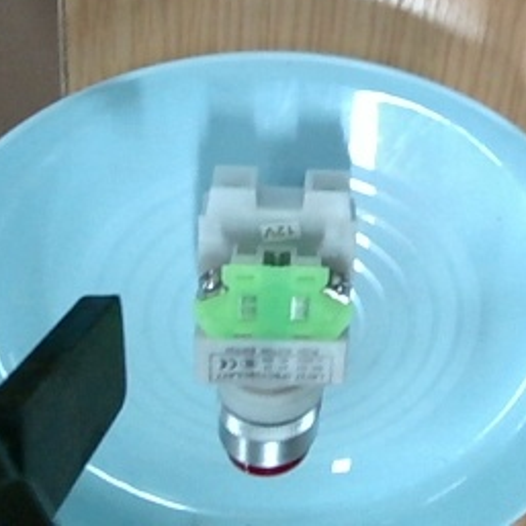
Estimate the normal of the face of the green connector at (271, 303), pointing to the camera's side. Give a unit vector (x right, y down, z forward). (-0.05, 0.56, -0.83)
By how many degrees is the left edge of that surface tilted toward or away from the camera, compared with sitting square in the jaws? 6 degrees toward
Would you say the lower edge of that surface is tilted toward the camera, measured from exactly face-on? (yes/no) no
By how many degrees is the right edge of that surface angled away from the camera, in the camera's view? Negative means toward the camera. -3
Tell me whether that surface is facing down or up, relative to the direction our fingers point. down
